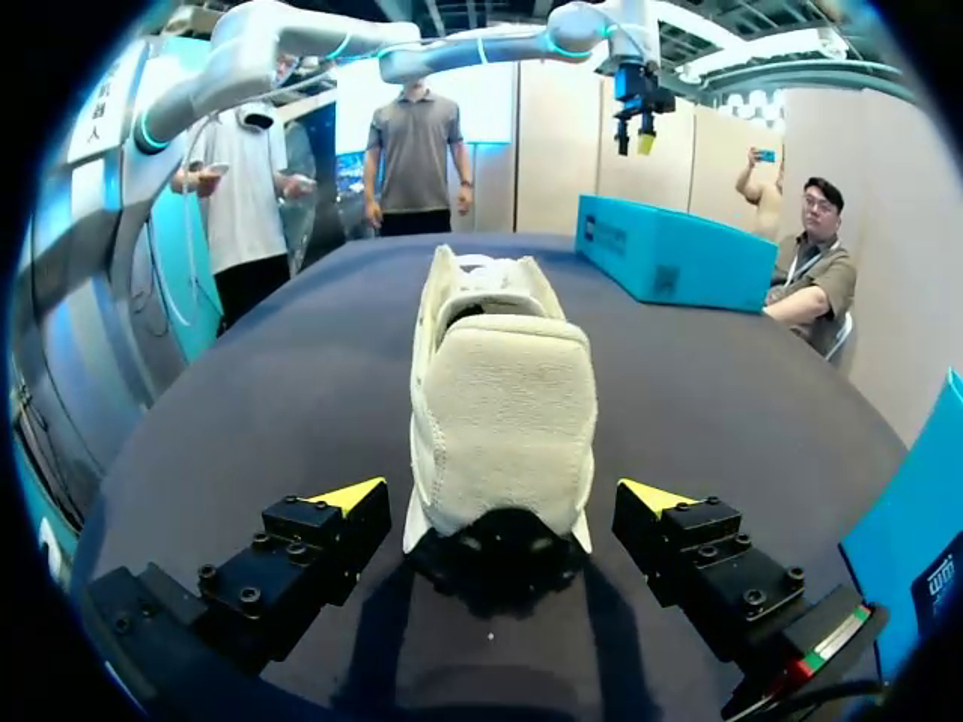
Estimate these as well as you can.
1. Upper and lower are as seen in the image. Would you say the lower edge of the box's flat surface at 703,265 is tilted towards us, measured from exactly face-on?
No.
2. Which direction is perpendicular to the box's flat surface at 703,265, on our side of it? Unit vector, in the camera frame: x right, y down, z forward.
x=0.02, y=0.53, z=-0.85
